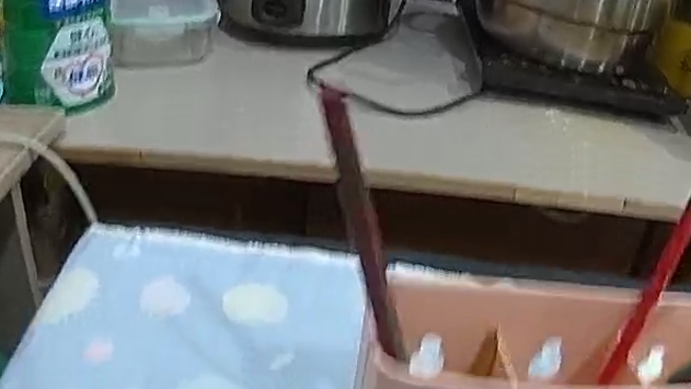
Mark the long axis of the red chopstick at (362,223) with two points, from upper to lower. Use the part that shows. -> (329,83) and (396,363)
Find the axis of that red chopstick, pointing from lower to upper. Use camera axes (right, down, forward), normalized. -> (-0.21, -0.86, -0.45)
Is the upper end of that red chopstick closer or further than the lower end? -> Closer.
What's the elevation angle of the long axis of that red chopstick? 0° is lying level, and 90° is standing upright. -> 71°.
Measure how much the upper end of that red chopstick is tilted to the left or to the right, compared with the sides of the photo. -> To the left by 14°.
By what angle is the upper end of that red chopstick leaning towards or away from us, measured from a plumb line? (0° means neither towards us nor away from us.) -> Away from us by 2°.
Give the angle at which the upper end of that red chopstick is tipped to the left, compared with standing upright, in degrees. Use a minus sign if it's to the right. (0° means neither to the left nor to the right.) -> 19
